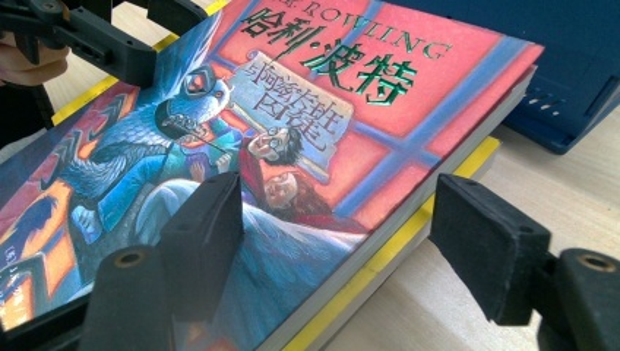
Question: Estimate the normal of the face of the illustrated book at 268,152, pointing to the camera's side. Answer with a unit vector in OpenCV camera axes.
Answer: (-0.24, -0.49, -0.84)

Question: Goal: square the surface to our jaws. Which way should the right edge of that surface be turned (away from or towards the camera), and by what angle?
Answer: turn it 14 deg away from the camera

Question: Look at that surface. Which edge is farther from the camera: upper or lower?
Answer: upper

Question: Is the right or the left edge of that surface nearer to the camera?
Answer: right

